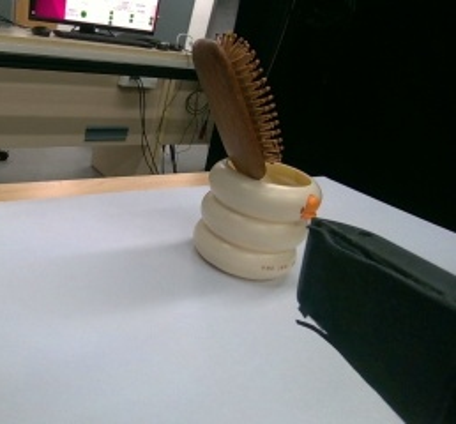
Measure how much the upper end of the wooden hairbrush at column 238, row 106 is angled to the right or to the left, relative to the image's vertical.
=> 19 degrees left
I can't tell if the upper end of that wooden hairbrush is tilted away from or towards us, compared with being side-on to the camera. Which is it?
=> towards
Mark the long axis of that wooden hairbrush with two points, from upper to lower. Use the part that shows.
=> column 212, row 32 and column 262, row 178
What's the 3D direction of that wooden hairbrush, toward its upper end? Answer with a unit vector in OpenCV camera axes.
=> x=-0.30, y=-0.83, z=-0.47
